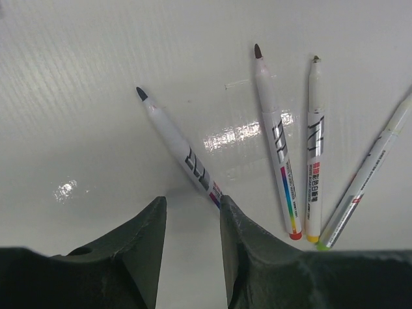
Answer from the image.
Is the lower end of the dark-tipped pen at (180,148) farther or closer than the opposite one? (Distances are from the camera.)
farther
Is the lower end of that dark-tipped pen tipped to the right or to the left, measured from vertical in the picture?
right
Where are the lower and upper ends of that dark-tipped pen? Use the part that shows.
(221,207) and (137,86)
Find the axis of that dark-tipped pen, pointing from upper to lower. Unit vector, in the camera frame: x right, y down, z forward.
x=0.50, y=0.77, z=0.40
